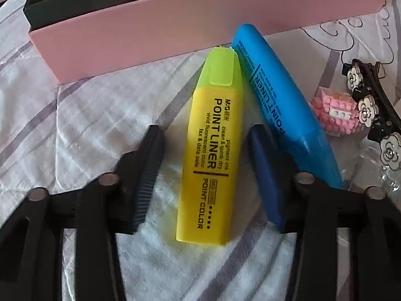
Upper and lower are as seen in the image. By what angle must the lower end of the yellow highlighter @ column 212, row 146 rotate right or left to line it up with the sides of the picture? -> Turn it 6 degrees right
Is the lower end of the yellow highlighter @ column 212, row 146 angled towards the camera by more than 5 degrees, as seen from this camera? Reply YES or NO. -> YES
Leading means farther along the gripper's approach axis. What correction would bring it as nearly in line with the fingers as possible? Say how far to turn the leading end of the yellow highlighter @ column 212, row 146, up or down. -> Turn it 43 degrees down
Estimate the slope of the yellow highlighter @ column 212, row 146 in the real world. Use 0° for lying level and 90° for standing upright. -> 7 degrees
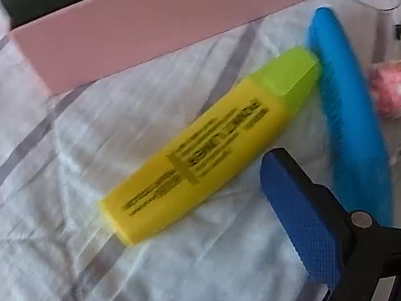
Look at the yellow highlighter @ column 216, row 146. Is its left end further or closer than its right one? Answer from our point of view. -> Closer
